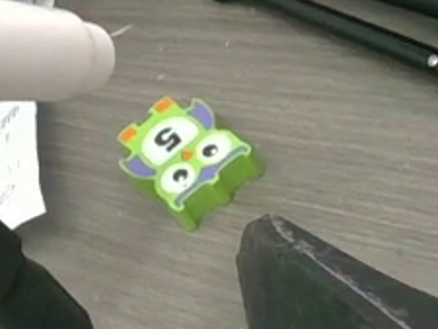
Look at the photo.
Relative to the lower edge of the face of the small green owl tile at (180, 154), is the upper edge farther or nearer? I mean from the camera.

Farther.

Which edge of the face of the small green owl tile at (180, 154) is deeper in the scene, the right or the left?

Left.

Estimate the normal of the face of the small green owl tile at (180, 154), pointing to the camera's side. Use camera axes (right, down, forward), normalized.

x=-0.34, y=-0.58, z=-0.74

